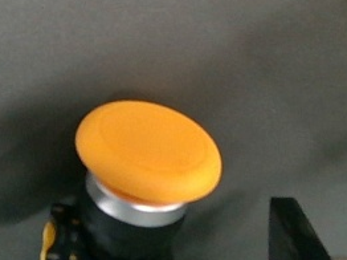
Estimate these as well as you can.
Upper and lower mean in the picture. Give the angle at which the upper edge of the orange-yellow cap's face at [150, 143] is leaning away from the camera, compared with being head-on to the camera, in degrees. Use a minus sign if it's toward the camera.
42

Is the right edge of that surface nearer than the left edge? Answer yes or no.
no

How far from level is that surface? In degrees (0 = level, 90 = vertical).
72°

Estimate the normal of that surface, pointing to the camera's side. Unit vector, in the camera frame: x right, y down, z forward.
(0.17, -0.68, -0.71)

